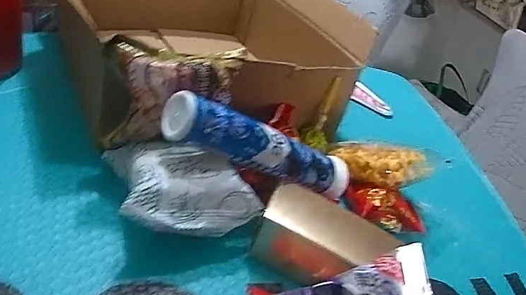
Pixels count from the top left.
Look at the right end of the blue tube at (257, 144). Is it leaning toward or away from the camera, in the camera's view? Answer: away
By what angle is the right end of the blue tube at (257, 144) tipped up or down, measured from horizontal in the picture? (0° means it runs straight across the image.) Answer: down by 24°
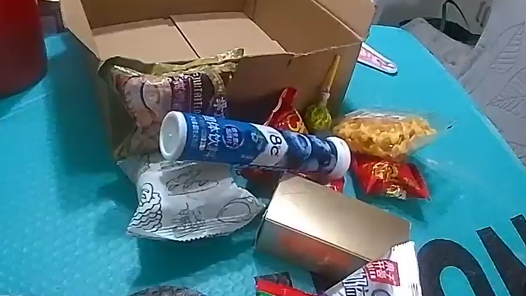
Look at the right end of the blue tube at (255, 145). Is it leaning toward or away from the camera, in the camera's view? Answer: away
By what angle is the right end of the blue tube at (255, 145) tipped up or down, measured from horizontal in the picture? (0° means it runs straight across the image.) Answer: down by 8°
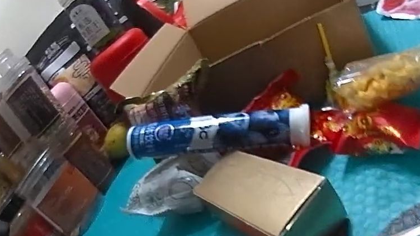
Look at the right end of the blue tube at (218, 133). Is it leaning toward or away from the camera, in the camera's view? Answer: toward
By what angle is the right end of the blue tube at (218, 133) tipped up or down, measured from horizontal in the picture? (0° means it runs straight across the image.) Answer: up by 6°
